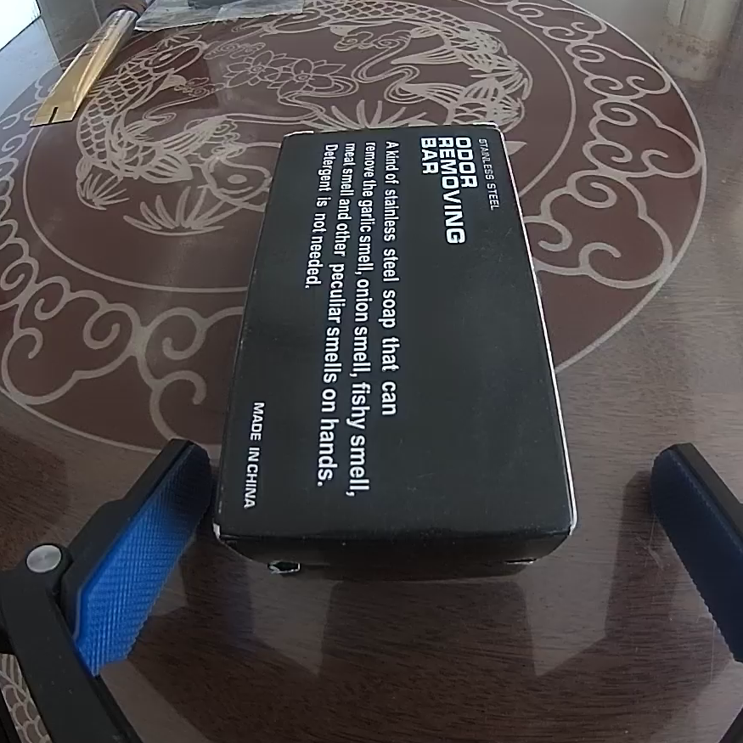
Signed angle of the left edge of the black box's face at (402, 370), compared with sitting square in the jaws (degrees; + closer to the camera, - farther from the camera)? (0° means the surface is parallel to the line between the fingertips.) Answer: -1
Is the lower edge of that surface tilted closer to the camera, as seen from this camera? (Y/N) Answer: Y
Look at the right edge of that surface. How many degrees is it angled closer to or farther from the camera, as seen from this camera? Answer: 3 deg closer
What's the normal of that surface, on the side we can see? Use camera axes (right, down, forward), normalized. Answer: (-0.10, -0.48, -0.87)
